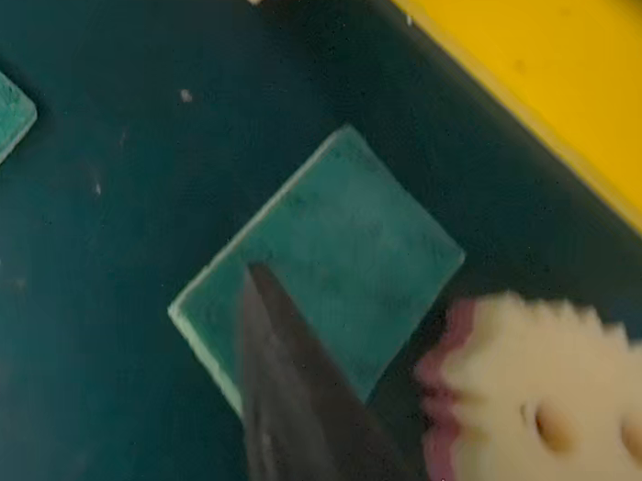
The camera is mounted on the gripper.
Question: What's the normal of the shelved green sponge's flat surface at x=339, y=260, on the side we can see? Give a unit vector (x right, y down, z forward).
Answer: [0.43, -0.18, -0.89]

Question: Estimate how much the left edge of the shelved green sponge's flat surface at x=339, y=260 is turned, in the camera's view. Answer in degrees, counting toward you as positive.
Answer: 27

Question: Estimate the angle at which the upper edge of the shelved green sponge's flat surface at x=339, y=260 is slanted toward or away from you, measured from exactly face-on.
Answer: Away from me by 10°

